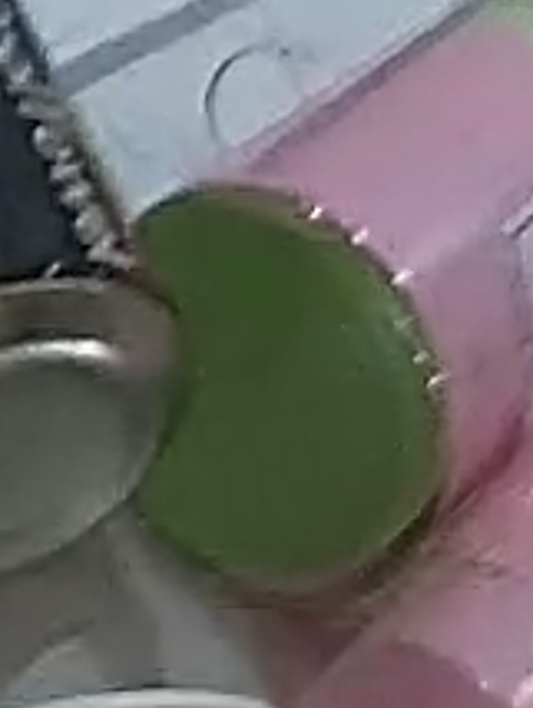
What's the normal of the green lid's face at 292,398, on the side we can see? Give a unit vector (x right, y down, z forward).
x=-0.48, y=0.32, z=-0.82
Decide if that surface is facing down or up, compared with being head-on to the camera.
down
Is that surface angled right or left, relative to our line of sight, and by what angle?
left by 30°
